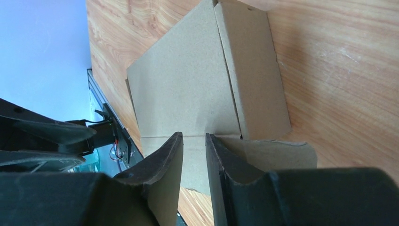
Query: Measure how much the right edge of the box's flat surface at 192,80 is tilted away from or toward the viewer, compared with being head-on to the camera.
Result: 53 deg toward the viewer
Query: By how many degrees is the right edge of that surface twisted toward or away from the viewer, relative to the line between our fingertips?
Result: 51 deg toward the viewer
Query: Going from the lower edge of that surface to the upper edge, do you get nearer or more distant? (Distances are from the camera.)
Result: nearer
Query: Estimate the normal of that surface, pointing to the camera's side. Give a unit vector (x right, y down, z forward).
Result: [-0.78, 0.19, -0.60]
